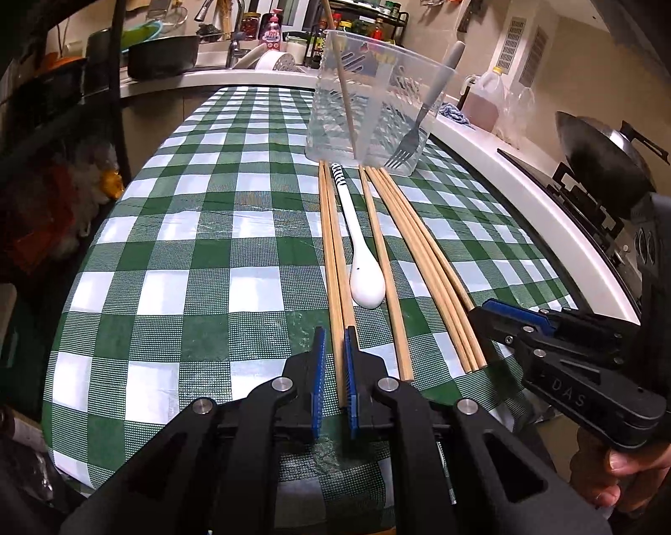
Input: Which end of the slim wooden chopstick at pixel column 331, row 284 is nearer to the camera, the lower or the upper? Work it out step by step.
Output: Ends: upper column 320, row 161; lower column 344, row 407
Axis, lower to upper (right, down, forward): [-0.08, -0.74, 0.66]
Result: lower
